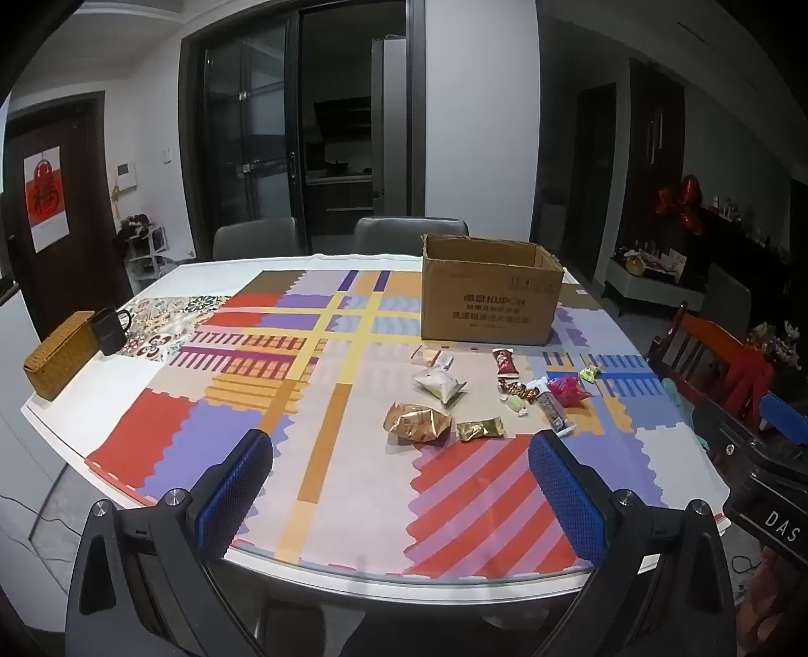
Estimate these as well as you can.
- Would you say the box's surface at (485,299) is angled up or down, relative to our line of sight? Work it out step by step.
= Normal (right, down, forward): (-0.10, 0.55, -0.83)
Result: Down.
